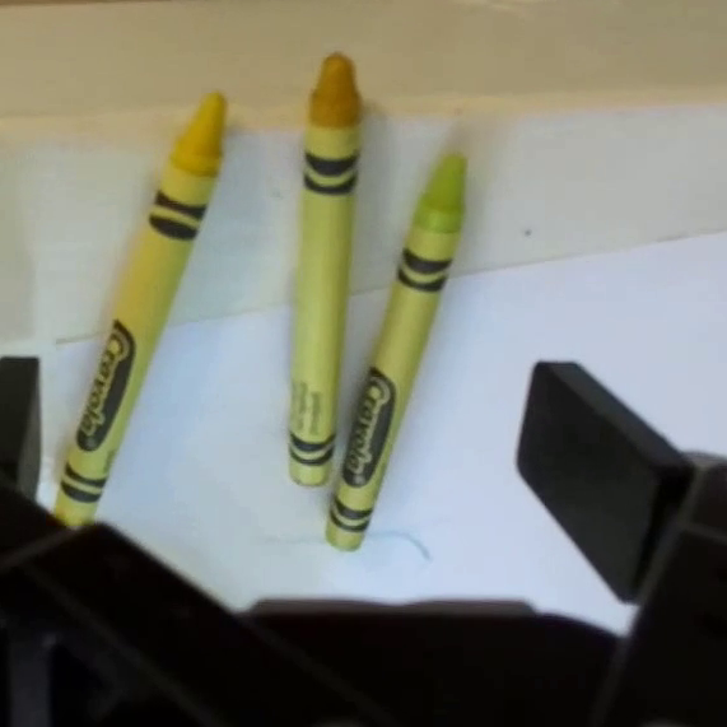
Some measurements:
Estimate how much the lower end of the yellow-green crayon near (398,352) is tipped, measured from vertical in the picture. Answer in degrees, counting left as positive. 16
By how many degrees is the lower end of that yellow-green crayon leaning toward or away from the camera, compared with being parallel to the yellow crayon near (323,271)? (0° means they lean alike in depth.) 7° toward
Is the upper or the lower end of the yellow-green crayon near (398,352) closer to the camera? upper
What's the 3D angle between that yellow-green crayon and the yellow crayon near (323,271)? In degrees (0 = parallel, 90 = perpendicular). 9°
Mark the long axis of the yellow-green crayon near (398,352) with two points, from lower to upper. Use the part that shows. (340,548) and (456,154)
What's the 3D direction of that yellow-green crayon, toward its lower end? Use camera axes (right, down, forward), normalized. (-0.22, 0.81, 0.54)
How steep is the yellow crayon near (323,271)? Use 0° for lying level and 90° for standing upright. 1°
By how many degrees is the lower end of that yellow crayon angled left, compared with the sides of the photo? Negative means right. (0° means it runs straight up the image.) 4
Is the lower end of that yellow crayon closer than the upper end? no
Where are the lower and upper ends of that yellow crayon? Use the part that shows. (307,485) and (340,54)
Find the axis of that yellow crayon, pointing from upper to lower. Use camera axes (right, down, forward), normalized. (-0.09, 0.77, 0.63)
